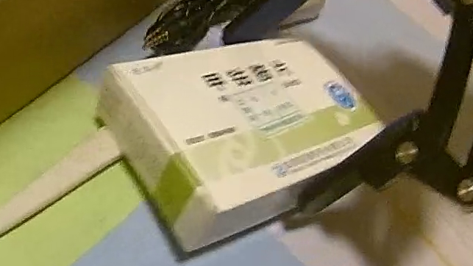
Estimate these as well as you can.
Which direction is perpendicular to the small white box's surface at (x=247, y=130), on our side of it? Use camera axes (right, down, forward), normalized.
[0.36, -0.66, -0.66]
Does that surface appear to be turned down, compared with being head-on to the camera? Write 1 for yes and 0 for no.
0
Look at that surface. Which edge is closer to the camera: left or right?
Left.
